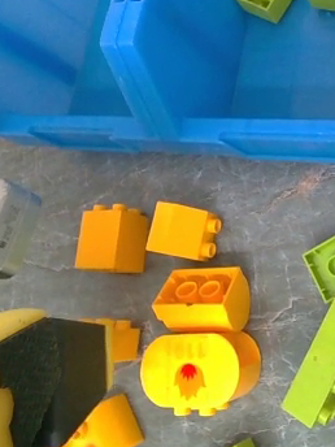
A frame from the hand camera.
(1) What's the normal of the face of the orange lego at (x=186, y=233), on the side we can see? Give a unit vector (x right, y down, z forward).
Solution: x=0.13, y=0.00, z=-0.99
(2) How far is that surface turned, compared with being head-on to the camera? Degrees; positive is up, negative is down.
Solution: -1
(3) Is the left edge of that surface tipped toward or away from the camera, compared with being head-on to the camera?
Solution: Toward
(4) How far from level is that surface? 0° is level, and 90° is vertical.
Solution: 42 degrees
